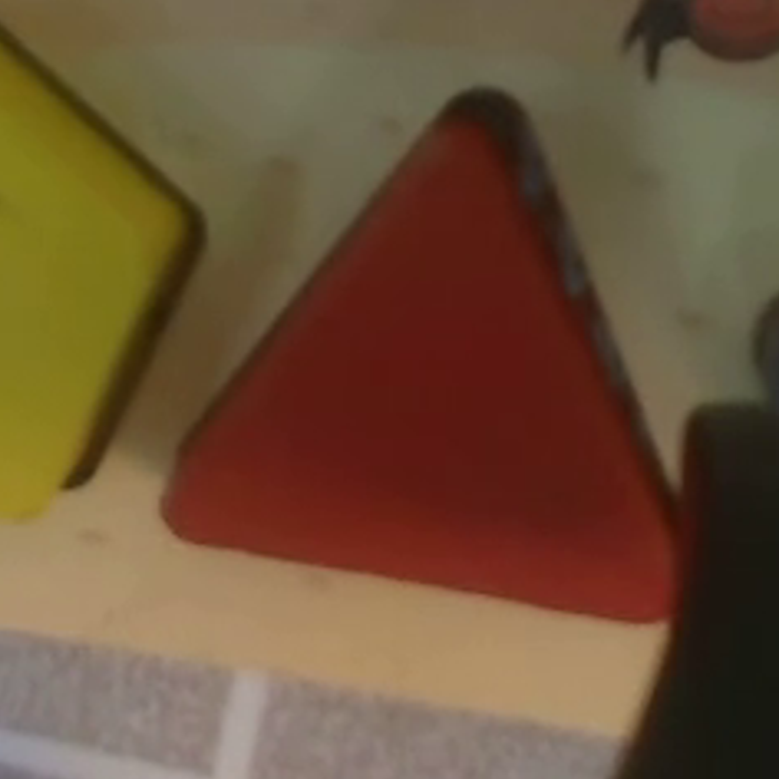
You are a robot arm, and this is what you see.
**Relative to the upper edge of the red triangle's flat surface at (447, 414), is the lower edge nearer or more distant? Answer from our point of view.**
More distant

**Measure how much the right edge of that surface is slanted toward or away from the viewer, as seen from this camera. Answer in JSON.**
{"direction": "toward", "degrees": 5}

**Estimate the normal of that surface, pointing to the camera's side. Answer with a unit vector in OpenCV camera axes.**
x=-0.11, y=0.32, z=-0.94

